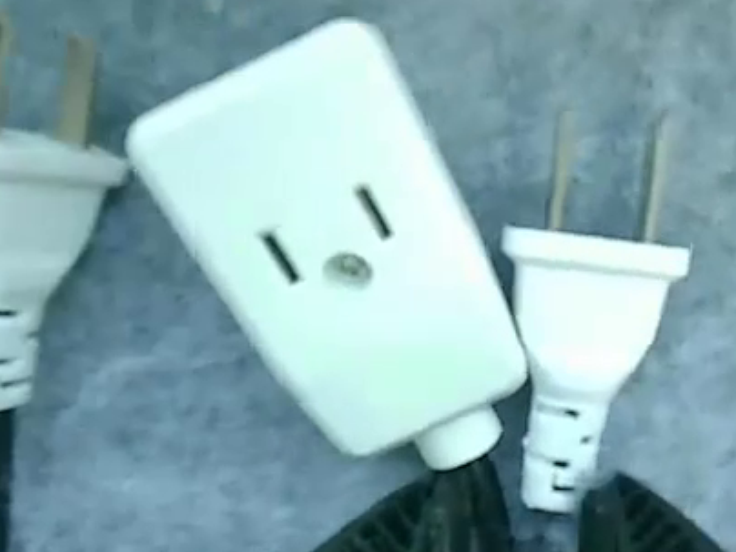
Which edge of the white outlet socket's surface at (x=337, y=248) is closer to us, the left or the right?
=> right
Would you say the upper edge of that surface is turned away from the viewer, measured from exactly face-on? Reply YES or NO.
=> NO
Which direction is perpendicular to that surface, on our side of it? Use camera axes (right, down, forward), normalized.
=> (-0.17, 0.22, -0.96)
